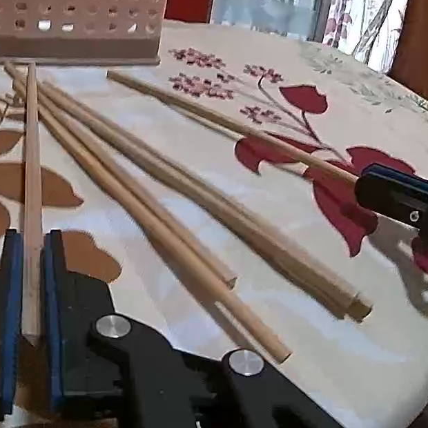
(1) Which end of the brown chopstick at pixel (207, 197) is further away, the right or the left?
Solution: The left end
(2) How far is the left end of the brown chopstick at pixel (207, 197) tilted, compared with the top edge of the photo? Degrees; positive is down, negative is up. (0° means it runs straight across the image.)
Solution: -35
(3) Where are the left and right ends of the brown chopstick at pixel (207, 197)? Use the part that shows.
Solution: (38, 83) and (367, 316)
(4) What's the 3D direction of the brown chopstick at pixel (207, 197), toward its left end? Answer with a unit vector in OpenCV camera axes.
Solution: x=-0.75, y=-0.54, z=0.38
